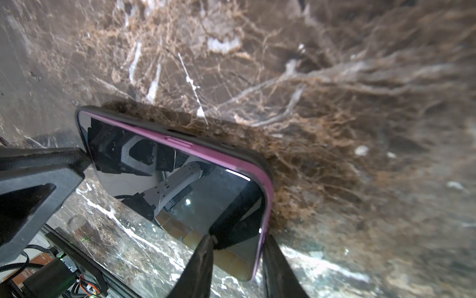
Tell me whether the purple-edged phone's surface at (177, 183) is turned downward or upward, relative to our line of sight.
Down
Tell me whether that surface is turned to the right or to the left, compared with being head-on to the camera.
Left
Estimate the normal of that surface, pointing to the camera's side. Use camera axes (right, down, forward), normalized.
[-0.42, 0.39, -0.82]
